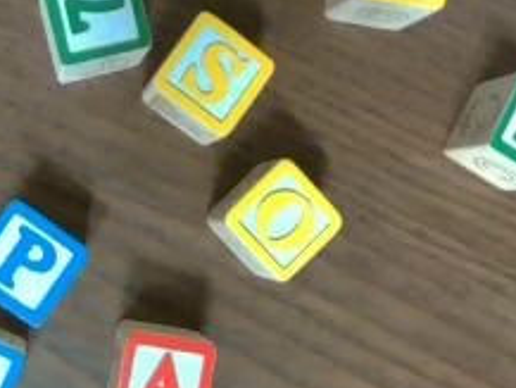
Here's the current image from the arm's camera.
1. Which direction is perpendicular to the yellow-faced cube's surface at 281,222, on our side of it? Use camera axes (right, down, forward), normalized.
[0.24, -0.01, -0.97]
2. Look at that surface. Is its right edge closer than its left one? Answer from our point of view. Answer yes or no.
no
